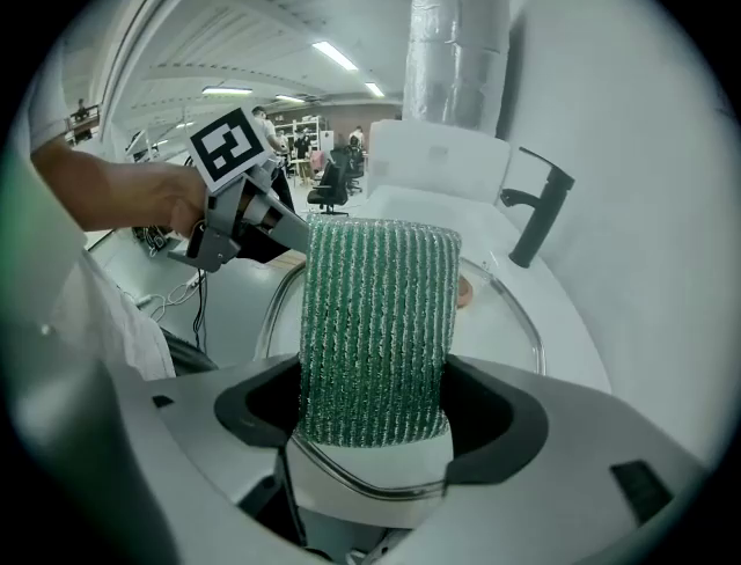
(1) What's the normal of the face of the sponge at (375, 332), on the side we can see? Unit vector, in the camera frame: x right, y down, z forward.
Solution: [0.05, -0.05, -1.00]
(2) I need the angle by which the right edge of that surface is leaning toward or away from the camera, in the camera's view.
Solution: 5 deg away from the camera.
